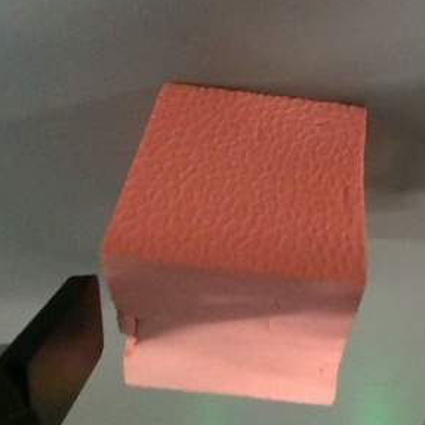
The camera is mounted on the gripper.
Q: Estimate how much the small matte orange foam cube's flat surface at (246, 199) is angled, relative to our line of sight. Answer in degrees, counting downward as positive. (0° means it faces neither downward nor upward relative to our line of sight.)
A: -37
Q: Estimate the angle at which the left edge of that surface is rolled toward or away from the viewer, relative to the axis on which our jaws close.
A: 6° toward the viewer
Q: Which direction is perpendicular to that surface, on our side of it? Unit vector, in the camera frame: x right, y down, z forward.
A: x=-0.01, y=-0.58, z=-0.81
